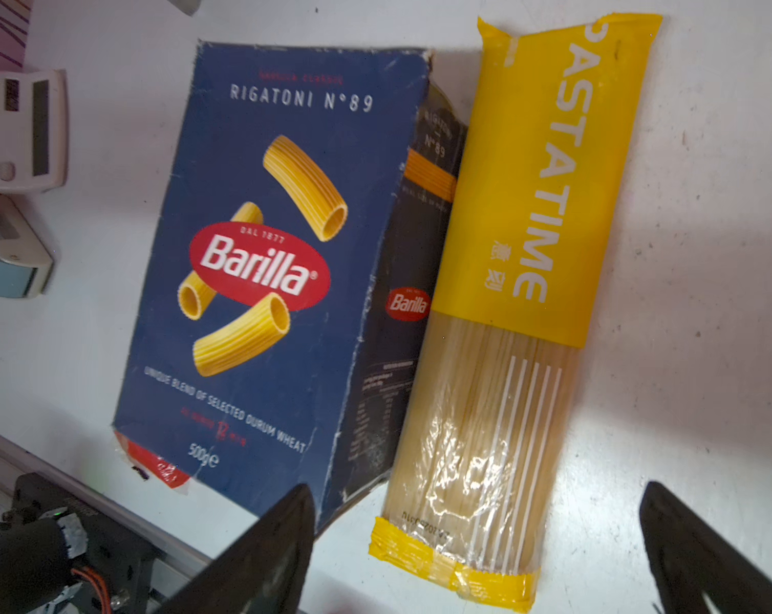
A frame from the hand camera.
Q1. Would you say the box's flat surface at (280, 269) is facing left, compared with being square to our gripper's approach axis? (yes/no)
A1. Yes.

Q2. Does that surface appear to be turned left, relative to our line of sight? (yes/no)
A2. Yes.

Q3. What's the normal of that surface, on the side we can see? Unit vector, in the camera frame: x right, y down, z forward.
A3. [-0.52, -0.09, -0.85]

